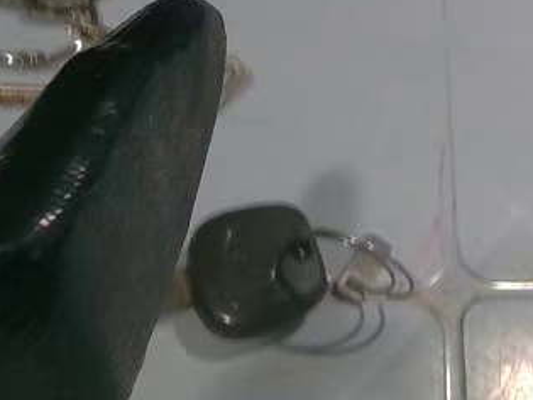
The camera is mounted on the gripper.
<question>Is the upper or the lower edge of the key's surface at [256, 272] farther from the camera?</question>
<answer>Upper</answer>
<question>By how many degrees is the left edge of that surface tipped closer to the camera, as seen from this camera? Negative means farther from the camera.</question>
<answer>6</answer>
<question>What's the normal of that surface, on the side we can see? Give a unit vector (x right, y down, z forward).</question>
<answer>(0.12, -0.46, -0.88)</answer>
